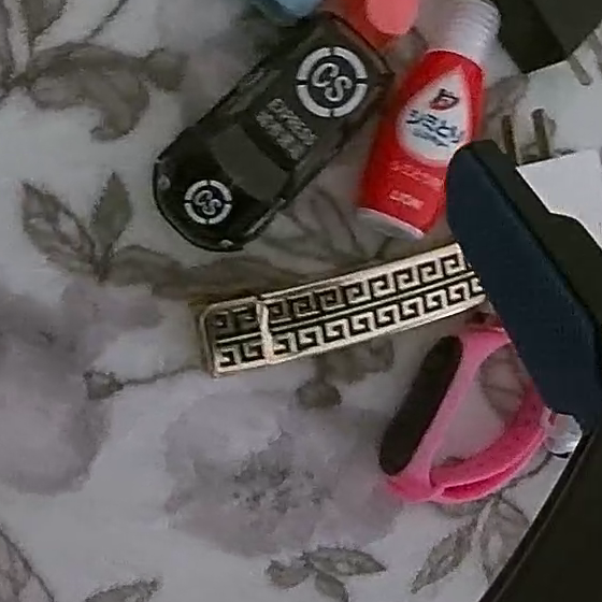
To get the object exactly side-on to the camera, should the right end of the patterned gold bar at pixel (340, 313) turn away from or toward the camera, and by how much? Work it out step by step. Ends: right (477, 270); left (200, 345)
Axis, left to right (right, down, forward): (0.95, -0.22, 0.22)
Result: turn it toward the camera by 16 deg
